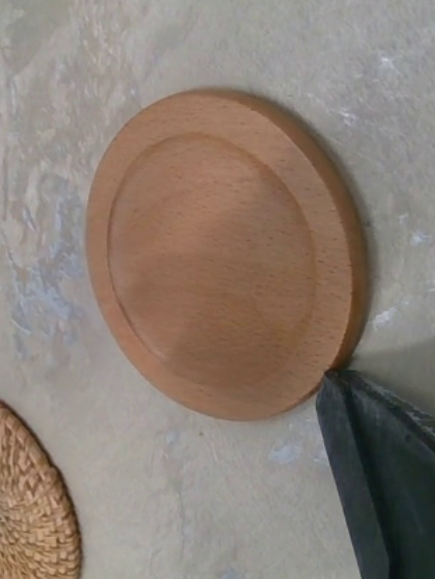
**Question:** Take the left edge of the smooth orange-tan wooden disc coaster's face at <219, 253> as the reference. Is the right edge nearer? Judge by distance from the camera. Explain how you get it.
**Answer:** Normal (right, down, forward): [-0.59, 0.23, -0.78]
Result: Yes.

